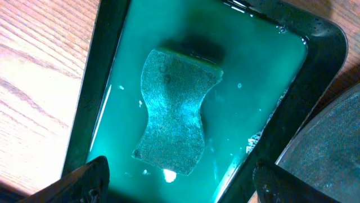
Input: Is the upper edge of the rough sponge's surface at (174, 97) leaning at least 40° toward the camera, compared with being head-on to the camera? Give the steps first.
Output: Normal (right, down, forward): x=-0.11, y=0.30, z=-0.95
Result: No.
